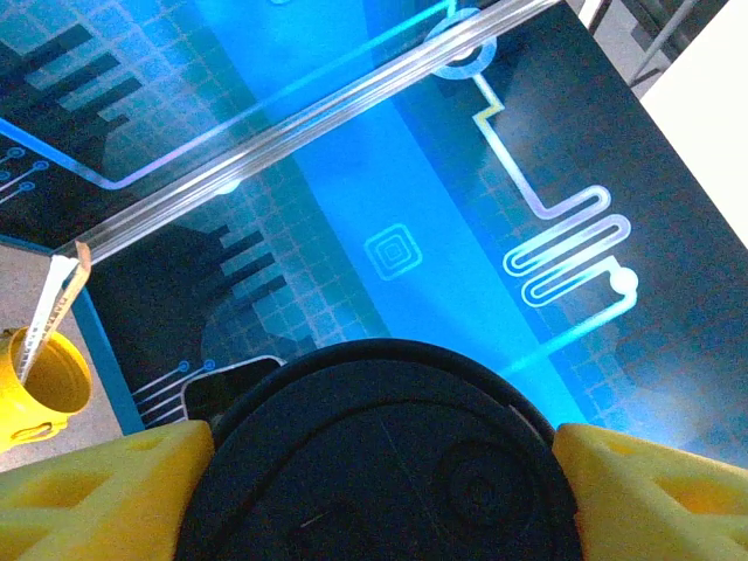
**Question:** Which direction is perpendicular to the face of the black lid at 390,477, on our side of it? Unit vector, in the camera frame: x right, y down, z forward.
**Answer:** x=0.00, y=-0.49, z=-0.87

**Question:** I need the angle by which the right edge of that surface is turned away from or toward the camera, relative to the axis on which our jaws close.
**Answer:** Away from the camera by 1°.

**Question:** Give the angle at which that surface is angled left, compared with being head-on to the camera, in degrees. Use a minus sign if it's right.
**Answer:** -2

